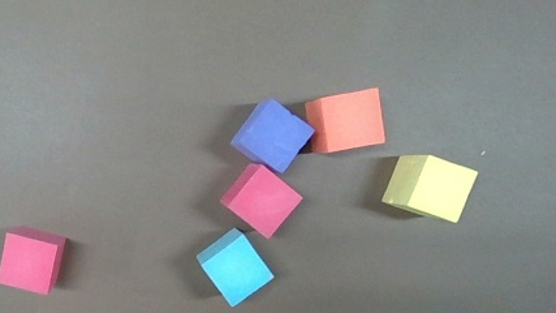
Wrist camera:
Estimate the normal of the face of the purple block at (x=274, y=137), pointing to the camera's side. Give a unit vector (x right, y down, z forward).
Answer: [0.25, 0.00, -0.97]
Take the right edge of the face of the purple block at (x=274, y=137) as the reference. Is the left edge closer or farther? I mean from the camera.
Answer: closer
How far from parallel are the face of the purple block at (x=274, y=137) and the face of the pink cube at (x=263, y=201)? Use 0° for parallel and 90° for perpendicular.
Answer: 1 degree
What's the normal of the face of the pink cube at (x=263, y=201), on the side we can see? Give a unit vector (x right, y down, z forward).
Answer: [0.25, -0.01, -0.97]
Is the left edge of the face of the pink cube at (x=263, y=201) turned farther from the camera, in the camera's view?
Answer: no
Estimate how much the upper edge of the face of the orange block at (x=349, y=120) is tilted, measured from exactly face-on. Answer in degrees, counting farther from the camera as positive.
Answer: 3
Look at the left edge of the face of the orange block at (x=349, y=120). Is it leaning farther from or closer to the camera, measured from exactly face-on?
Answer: closer to the camera
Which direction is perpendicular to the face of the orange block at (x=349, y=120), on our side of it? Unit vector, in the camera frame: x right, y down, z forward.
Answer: [0.24, 0.00, -0.97]
